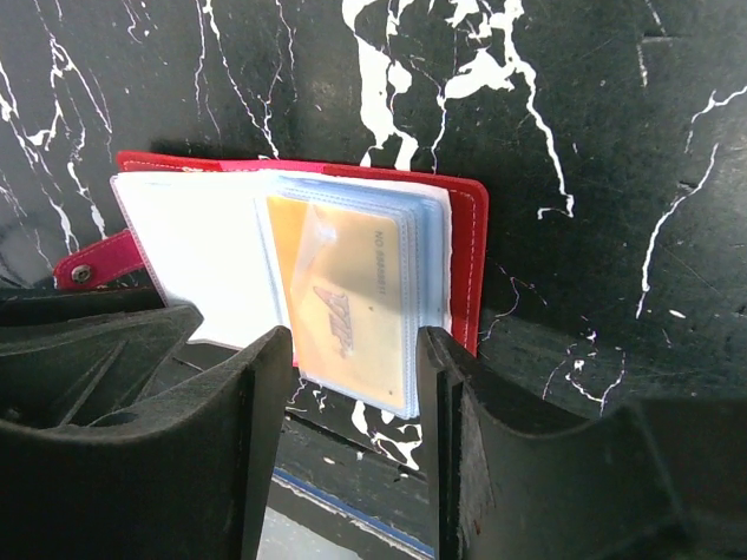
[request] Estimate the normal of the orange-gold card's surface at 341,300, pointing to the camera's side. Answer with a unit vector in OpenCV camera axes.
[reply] [-0.49, 0.50, -0.72]
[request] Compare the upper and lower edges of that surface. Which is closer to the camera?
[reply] Upper
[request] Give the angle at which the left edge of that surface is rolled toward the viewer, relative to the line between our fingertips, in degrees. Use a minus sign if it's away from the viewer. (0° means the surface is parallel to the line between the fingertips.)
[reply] -30
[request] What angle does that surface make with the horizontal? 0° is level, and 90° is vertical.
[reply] 3°
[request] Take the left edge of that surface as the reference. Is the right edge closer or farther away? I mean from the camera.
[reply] Closer
